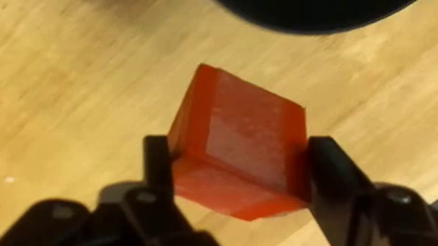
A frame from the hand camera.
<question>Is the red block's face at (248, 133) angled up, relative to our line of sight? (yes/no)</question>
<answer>Yes.</answer>
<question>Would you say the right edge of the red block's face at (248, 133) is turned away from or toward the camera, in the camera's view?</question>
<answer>Away.</answer>
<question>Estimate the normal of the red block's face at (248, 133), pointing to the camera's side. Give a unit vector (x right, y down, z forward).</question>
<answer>[0.40, -0.56, -0.72]</answer>
